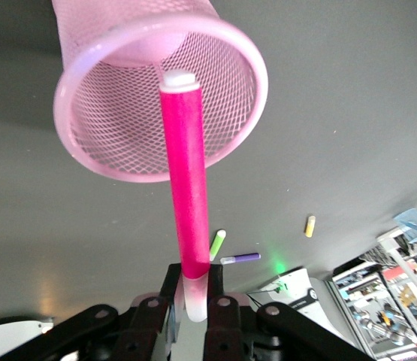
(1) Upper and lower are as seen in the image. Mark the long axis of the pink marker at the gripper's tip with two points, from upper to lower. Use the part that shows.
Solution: (180, 69) and (199, 321)
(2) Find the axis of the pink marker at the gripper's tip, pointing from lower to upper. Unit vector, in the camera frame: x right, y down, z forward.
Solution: (-0.03, -0.83, -0.55)
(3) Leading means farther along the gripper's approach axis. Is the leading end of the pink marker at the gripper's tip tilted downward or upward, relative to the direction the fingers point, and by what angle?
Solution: down by 61 deg
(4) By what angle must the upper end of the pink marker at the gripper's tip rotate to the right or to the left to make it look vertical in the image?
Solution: turn it right by 4 deg
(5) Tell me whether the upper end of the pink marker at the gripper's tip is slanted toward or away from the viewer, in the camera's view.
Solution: toward
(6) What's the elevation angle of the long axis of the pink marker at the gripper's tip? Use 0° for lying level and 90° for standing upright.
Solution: 23 deg
